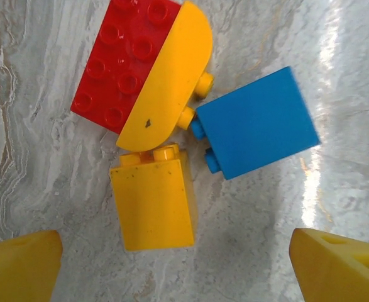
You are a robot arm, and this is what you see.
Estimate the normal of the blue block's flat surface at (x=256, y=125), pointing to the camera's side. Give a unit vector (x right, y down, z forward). [-0.10, 0.15, -0.98]
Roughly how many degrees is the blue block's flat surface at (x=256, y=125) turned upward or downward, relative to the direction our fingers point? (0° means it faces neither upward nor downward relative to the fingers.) up by 17 degrees
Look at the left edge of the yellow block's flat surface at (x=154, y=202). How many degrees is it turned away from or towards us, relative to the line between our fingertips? away by 6 degrees
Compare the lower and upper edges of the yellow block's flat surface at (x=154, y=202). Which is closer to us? upper
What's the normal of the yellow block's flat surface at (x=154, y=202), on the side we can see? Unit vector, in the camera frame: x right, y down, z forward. [-0.06, 0.10, -0.99]
